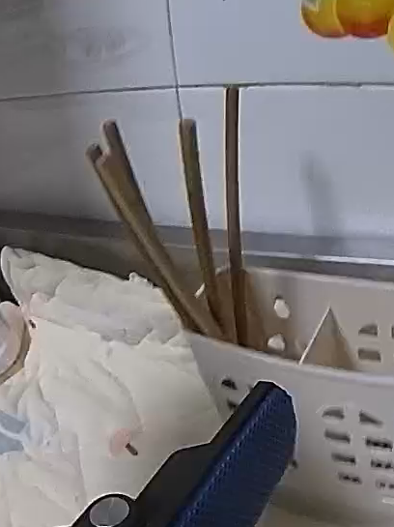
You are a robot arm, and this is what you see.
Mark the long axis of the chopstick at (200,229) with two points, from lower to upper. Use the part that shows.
(222,339) and (186,117)
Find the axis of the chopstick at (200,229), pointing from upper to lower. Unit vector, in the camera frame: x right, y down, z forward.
(0.15, 0.75, 0.64)
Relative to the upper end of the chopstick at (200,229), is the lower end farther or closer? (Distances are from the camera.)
farther
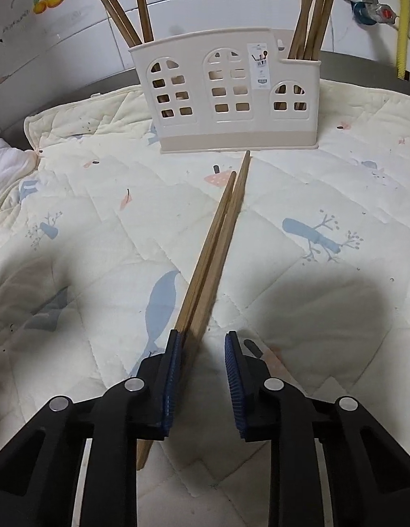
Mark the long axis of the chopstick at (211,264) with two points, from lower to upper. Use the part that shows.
(175,378) and (245,150)
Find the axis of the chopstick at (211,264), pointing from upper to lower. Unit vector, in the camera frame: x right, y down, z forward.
(-0.26, 0.79, -0.55)
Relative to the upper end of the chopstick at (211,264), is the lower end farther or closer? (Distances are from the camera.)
closer
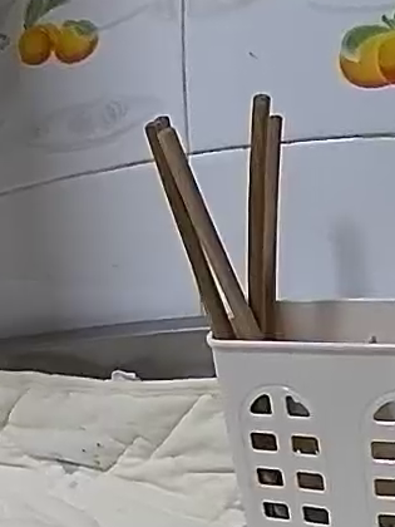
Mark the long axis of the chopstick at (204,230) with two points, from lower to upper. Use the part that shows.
(255,341) and (156,119)
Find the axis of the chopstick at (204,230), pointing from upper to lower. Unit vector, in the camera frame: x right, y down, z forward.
(0.43, 0.85, 0.30)
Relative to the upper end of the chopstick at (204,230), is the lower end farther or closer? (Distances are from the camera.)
farther
